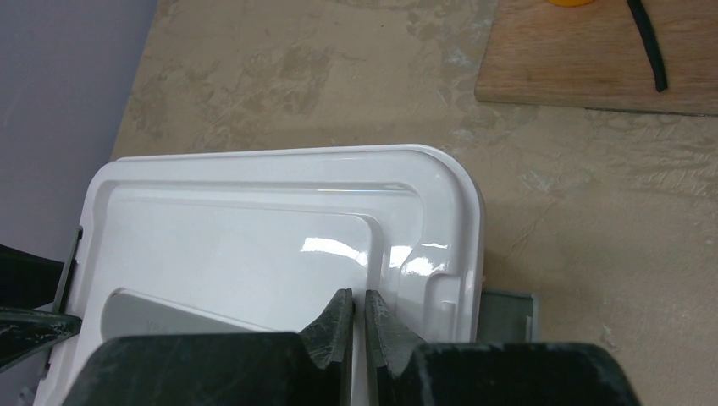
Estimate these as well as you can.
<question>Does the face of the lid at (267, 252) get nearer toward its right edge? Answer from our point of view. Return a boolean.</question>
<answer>True</answer>
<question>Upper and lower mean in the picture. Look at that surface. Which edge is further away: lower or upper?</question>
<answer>Upper.</answer>
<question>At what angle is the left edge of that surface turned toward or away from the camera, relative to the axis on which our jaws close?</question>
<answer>29° away.</answer>
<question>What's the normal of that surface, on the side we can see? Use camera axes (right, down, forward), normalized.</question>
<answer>x=-0.49, y=-0.23, z=-0.84</answer>
